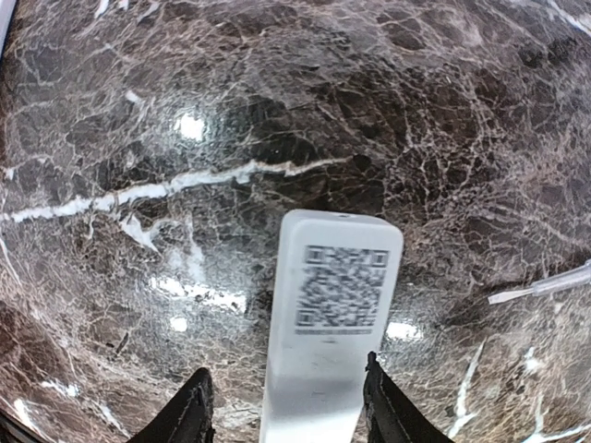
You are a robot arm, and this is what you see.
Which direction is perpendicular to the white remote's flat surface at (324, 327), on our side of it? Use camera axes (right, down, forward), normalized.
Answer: [-0.02, 0.15, -0.99]
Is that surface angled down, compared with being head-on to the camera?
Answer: Yes
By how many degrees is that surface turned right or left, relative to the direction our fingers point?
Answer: 3 degrees left
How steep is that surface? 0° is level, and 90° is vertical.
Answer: 4 degrees
